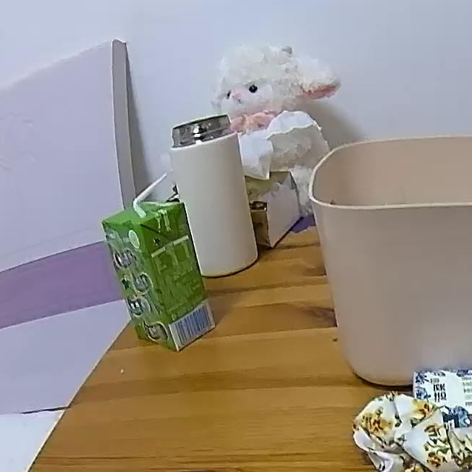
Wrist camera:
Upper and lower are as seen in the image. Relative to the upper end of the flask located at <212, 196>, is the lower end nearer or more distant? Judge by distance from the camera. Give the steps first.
Ends: lower <232, 274>; upper <195, 119>
Axis, upper to lower (right, down, forward): (0.25, 0.92, 0.31)
Result: more distant
